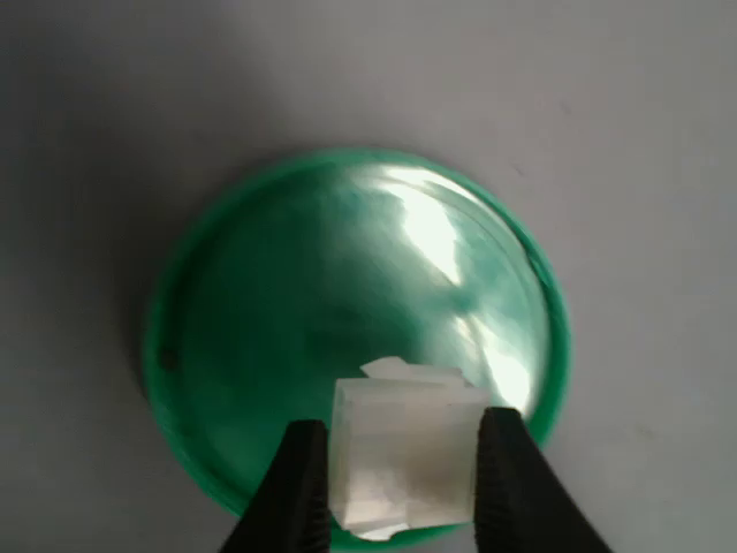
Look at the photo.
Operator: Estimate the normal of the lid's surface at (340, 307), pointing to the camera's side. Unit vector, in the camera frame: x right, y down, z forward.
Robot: x=0.09, y=0.28, z=-0.95
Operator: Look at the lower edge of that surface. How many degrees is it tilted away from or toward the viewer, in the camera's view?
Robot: 19 degrees away.
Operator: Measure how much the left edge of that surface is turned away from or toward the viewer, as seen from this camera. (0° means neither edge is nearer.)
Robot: 3 degrees toward.
